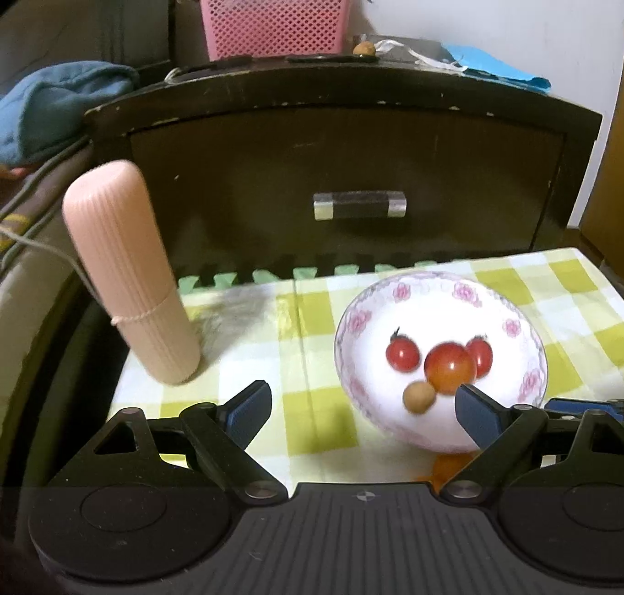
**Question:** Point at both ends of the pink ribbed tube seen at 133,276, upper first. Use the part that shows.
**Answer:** 99,166 and 183,381

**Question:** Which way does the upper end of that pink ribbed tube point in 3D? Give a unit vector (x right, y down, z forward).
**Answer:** [-0.02, -0.74, -0.67]

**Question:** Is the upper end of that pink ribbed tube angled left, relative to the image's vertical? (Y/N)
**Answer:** Y

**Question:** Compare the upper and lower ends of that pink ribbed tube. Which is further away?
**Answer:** The lower end

